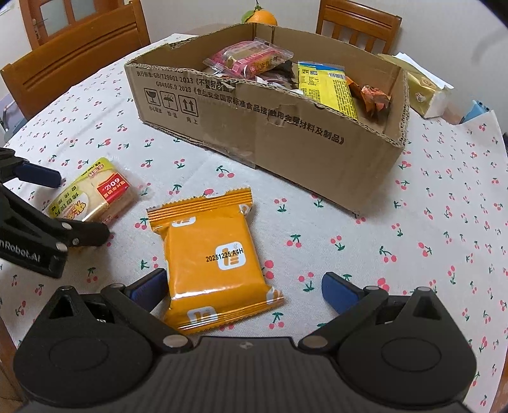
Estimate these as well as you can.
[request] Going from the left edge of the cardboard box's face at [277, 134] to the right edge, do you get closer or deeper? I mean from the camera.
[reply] Closer.
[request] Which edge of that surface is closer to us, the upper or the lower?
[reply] The upper edge.
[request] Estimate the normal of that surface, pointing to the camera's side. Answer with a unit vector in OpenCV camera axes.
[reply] (-0.50, 0.70, -0.51)
